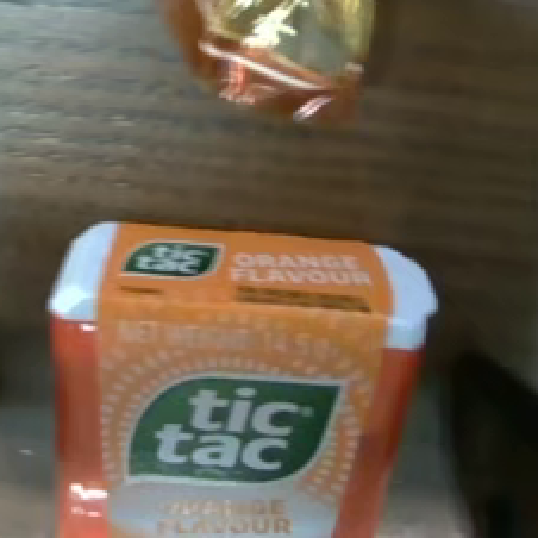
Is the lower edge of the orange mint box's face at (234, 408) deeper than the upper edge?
yes
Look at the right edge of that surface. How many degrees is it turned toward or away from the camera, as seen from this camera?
1° away
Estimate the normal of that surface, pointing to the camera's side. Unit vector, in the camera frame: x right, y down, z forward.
[0.05, 0.53, -0.85]
